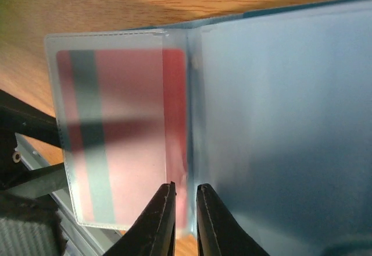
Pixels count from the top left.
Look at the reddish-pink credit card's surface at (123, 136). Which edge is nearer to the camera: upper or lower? Upper
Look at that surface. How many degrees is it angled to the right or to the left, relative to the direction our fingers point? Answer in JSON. {"direction": "left", "degrees": 11}
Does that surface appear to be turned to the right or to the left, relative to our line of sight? Left
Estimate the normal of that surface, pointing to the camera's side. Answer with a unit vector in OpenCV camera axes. [-0.19, 0.30, -0.94]
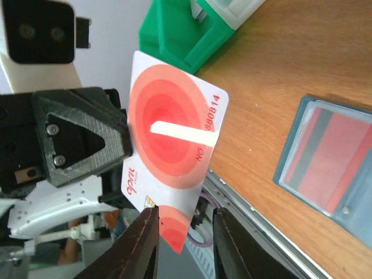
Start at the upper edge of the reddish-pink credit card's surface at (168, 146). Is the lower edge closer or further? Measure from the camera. Further
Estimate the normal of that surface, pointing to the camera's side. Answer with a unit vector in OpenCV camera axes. [-0.69, 0.22, -0.69]
